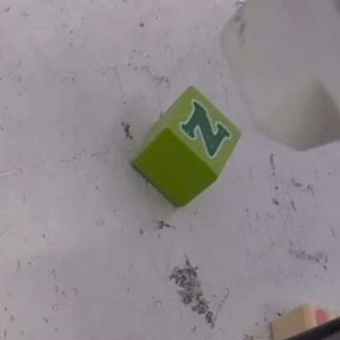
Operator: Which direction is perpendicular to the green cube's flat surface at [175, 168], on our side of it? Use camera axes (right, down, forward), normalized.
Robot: x=-0.24, y=0.46, z=-0.86
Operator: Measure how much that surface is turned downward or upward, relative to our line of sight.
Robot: 28° down.
